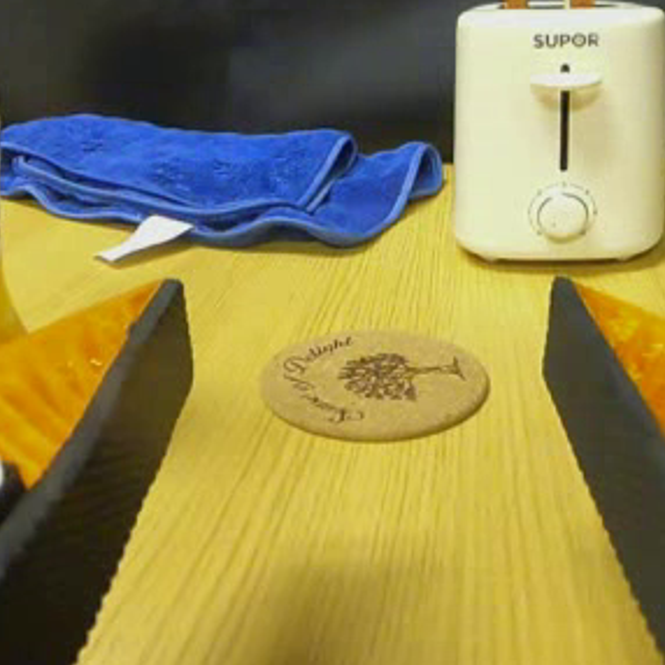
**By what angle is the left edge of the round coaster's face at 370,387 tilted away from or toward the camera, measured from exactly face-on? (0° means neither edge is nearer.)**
3 degrees away from the camera

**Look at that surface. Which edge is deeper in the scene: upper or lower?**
the upper edge

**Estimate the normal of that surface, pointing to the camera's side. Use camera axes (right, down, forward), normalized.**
[-0.05, -0.87, -0.50]

